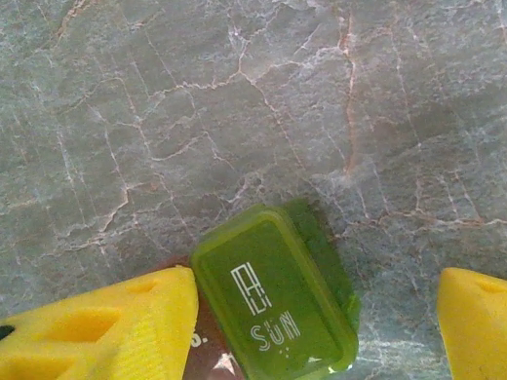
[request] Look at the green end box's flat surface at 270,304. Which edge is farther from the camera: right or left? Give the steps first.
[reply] Normal (right, down, forward): (-0.32, 0.13, -0.94)
Result: the left edge
